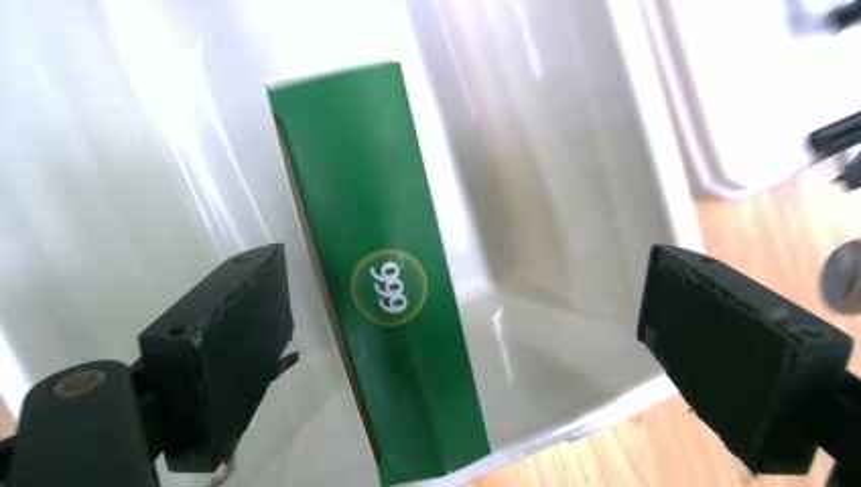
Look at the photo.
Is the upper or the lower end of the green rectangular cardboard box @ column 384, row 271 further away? lower
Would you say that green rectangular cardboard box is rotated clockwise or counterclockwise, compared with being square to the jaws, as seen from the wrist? CCW
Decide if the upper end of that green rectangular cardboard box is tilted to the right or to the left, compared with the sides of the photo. left
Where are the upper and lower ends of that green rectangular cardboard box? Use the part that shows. column 334, row 72 and column 437, row 476
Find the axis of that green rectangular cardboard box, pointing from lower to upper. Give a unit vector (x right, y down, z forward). x=-0.22, y=-0.96, z=-0.18
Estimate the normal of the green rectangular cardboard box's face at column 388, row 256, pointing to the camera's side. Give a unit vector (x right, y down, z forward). x=0.06, y=0.16, z=-0.99
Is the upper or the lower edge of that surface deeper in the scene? lower
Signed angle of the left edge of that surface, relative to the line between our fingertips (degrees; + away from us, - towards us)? -3
